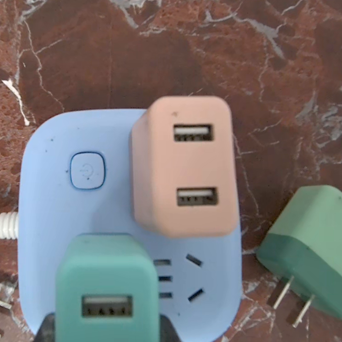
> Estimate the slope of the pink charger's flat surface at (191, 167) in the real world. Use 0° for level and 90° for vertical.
1 deg
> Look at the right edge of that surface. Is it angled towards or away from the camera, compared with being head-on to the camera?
Away
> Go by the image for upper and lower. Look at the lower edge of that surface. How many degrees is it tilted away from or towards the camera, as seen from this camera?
Towards by 5 deg
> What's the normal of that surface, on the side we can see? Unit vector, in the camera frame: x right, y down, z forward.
[0.26, -0.07, -0.96]
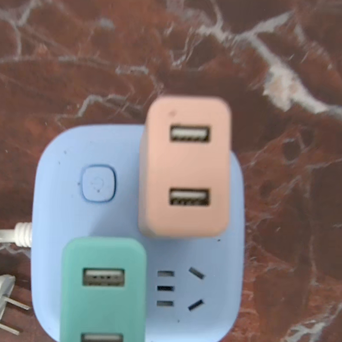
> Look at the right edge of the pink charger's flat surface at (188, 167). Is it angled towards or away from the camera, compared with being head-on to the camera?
Away
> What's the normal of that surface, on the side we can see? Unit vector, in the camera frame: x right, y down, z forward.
[0.13, -0.20, -0.97]
